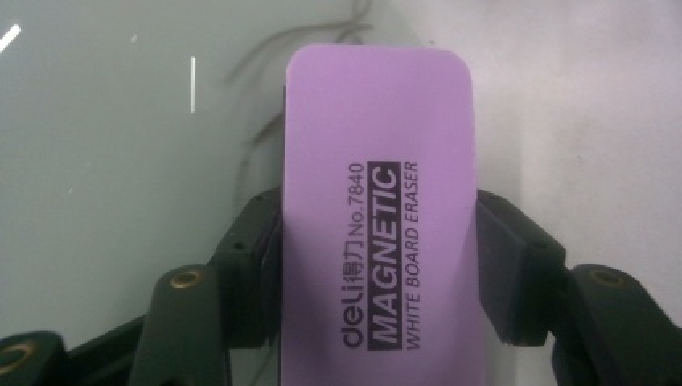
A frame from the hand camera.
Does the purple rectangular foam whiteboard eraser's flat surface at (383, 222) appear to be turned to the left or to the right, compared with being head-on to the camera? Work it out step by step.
Normal (right, down, forward): [0.08, -0.15, -0.98]
Result: Right.
